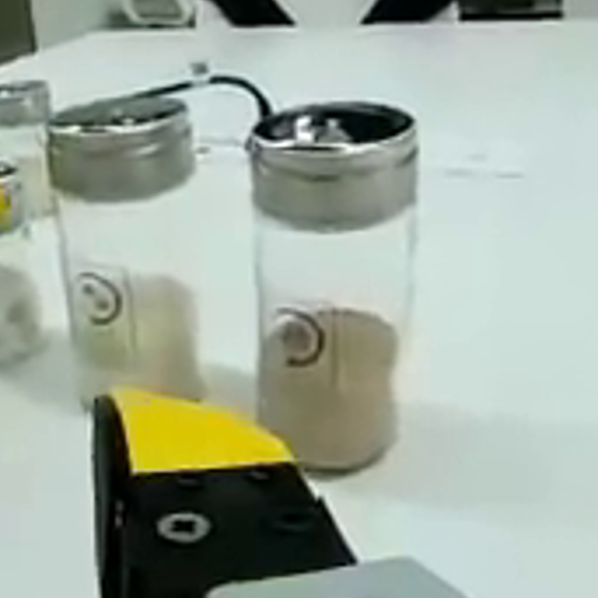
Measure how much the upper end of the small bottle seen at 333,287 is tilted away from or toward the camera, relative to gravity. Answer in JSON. {"direction": "away", "degrees": 1}
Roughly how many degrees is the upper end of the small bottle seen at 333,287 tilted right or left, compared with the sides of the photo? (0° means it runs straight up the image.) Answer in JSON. {"direction": "right", "degrees": 1}
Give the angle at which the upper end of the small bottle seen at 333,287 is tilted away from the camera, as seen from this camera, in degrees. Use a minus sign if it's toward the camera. -30
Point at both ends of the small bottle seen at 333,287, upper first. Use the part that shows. 329,104 and 324,470
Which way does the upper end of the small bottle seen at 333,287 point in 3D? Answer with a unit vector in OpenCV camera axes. x=-0.02, y=-0.87, z=-0.48
